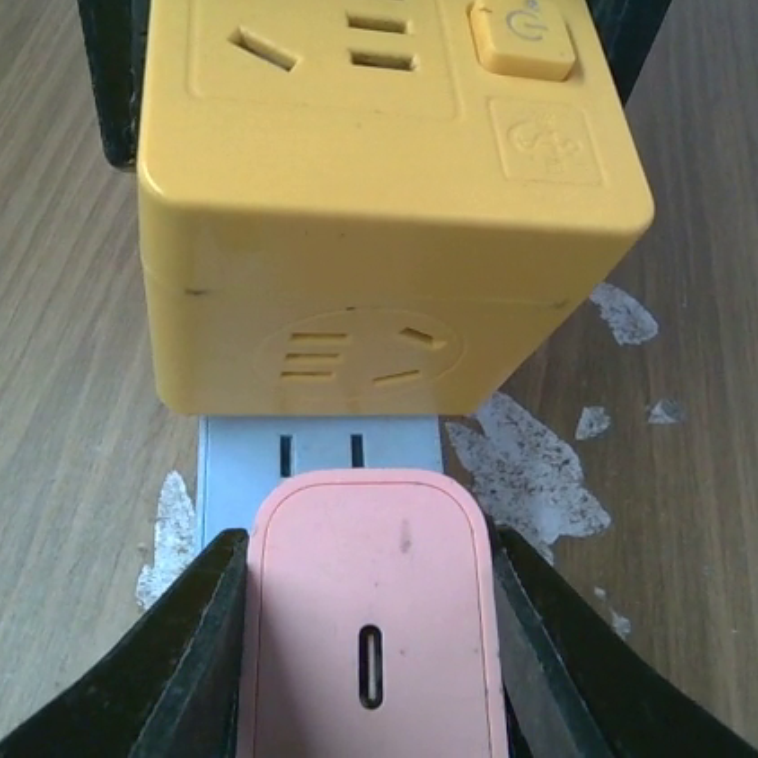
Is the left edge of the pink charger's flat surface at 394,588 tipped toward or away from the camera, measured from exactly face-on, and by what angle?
Toward by 2°.
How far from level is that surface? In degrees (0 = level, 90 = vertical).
5°.
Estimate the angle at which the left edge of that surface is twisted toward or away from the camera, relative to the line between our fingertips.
0°.
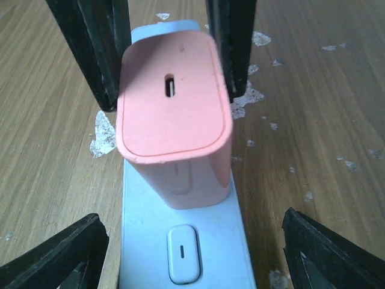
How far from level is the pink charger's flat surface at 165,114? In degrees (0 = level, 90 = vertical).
3°.
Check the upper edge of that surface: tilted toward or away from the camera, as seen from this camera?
Away.
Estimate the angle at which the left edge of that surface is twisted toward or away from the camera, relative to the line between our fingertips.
Away by 7°.
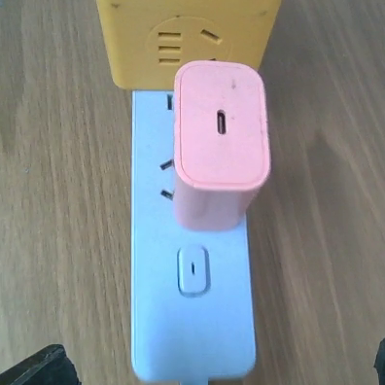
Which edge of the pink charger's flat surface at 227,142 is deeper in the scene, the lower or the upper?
Upper.
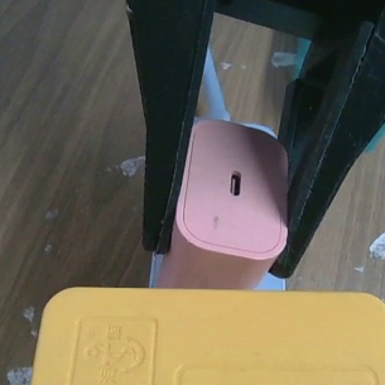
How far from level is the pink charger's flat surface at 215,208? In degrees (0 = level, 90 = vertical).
4°.
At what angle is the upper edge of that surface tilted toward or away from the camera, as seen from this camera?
Away by 36°.
